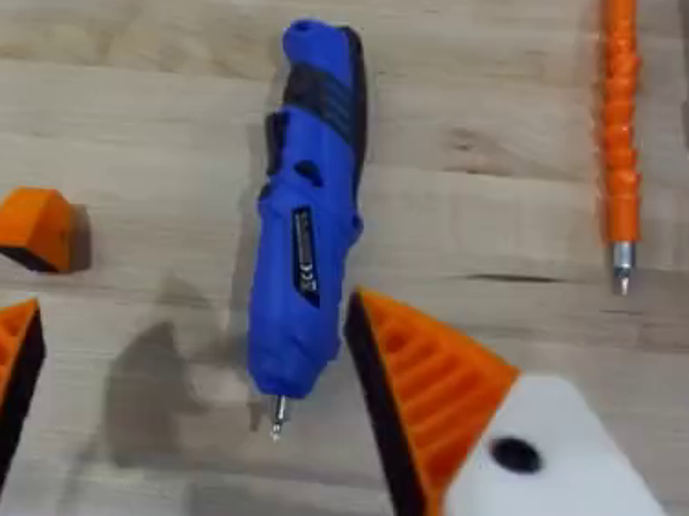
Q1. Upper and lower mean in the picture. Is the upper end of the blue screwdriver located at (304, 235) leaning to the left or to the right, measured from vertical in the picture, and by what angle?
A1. right by 7 degrees

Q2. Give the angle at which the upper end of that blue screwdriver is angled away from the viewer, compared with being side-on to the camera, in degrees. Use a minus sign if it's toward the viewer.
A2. 17

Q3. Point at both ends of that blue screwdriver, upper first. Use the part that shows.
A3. (331, 20) and (279, 440)

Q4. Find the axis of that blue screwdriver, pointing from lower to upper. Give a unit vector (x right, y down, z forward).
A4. [0.10, -0.97, 0.24]

